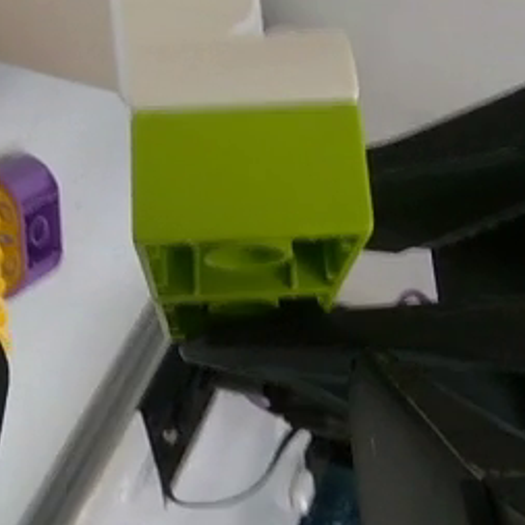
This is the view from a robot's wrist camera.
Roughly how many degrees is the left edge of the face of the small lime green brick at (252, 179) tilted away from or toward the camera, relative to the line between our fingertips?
2° away from the camera.
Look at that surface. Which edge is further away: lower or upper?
The upper edge.
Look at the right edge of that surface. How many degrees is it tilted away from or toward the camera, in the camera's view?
1° away from the camera.
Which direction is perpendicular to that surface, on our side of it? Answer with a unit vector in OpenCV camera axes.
[0.03, -0.27, -0.96]
